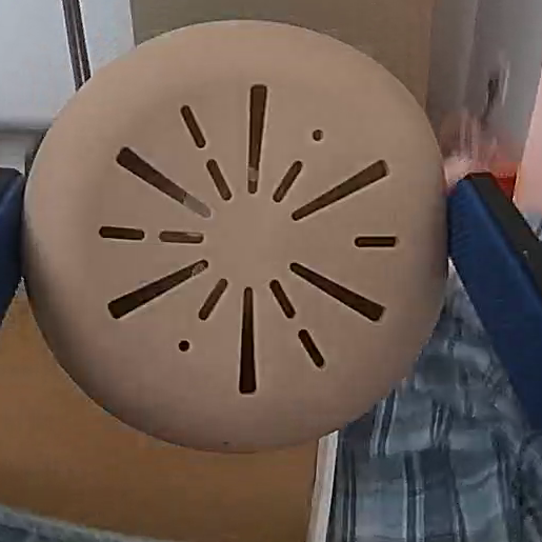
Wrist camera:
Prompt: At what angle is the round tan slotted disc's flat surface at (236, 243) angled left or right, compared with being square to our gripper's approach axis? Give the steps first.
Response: Normal (right, down, forward): (0.14, 0.07, -0.99)
Fingers: (-0.05, -0.62, 0.78)
Result: right by 6°

